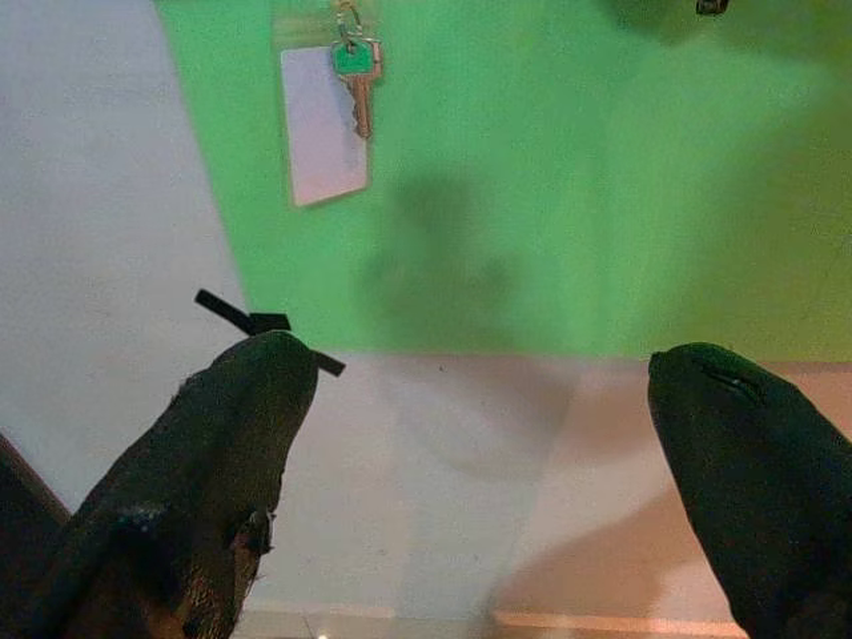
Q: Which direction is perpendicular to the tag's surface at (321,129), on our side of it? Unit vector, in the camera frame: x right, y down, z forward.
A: (0.58, 0.44, -0.68)
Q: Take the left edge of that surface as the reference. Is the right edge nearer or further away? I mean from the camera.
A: further away
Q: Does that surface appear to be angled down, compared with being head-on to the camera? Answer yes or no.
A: yes
